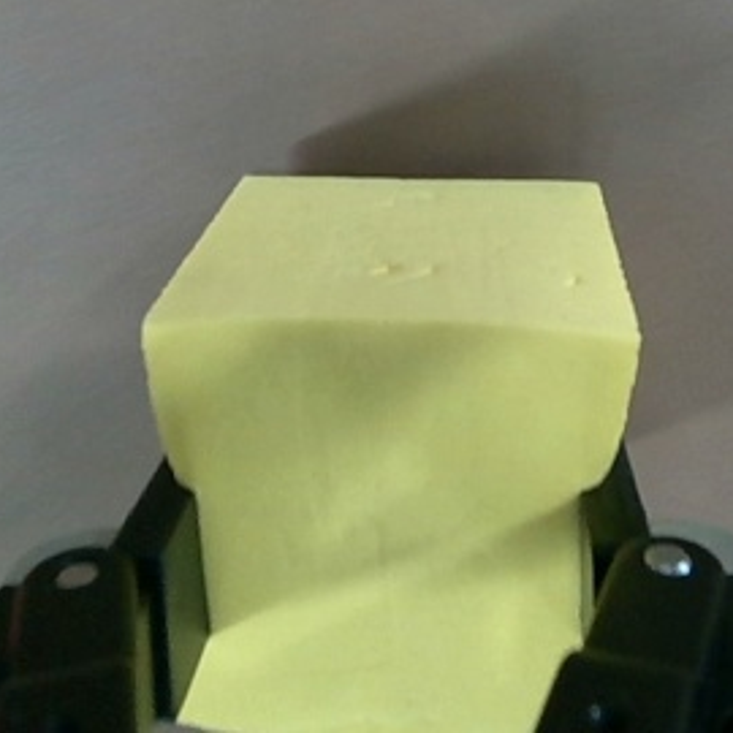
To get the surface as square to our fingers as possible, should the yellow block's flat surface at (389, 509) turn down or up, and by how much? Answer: Turn it 7° up.
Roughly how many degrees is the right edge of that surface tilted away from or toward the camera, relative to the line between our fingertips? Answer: 1° toward.
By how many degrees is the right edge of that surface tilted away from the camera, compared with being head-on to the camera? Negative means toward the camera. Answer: -5
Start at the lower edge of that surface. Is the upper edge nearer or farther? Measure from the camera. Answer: Nearer.
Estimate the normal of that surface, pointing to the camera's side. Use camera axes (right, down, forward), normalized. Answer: x=-0.10, y=0.48, z=-0.87
